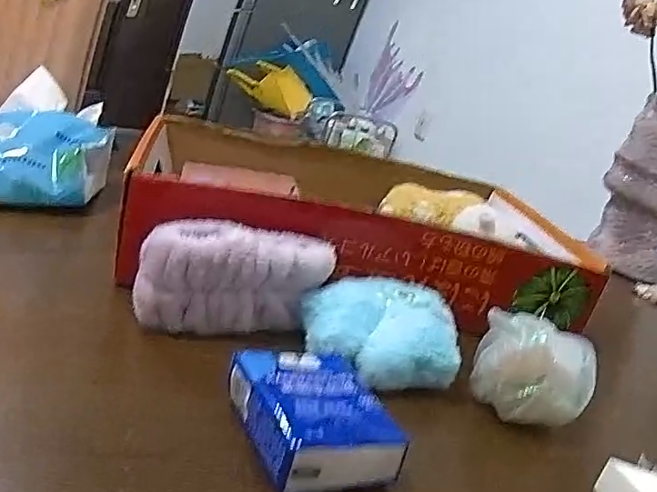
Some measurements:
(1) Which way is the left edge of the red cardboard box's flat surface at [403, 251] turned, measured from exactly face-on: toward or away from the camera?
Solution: Toward
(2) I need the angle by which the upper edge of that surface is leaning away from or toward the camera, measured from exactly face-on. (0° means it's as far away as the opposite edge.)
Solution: 24° toward
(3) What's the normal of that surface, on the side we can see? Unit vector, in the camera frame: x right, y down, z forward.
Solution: x=0.15, y=0.39, z=-0.91
